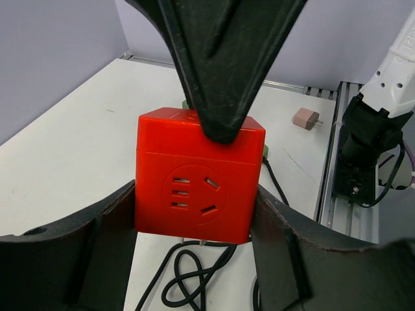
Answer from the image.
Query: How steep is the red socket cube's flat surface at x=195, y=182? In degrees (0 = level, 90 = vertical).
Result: 56°
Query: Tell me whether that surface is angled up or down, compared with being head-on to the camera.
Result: down
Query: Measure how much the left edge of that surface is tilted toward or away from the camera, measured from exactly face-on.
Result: away from the camera by 6°
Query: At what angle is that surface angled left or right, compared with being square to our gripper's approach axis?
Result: left by 3°
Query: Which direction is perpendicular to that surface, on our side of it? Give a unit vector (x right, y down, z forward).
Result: [-0.05, 0.25, -0.97]
